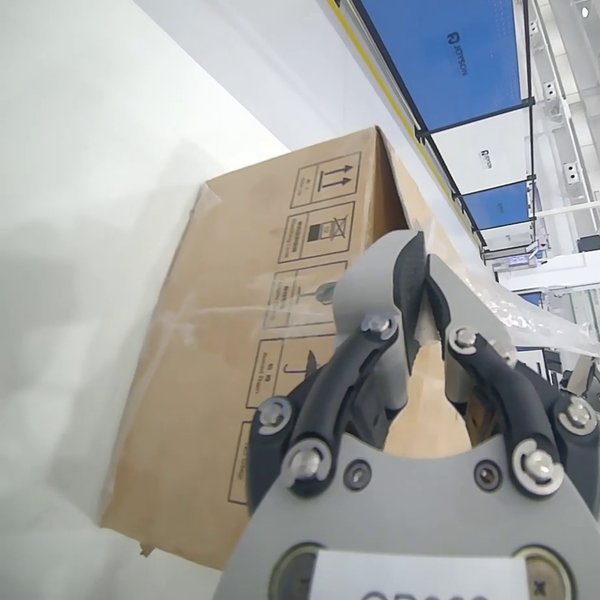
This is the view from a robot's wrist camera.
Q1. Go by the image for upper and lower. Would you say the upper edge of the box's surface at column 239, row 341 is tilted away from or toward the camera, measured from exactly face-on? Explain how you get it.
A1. Normal (right, down, forward): (-0.64, -0.35, -0.69)
Result: away

